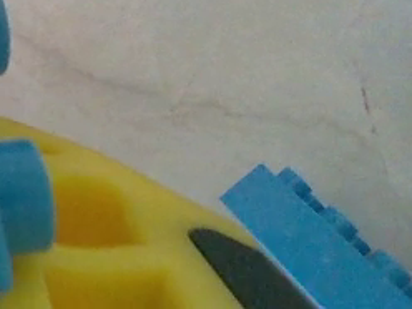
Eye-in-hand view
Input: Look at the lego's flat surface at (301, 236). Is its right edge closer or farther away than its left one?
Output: closer
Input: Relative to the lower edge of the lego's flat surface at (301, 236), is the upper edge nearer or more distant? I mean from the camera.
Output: more distant
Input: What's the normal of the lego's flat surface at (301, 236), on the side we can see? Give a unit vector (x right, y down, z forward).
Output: x=-0.31, y=-0.38, z=-0.87
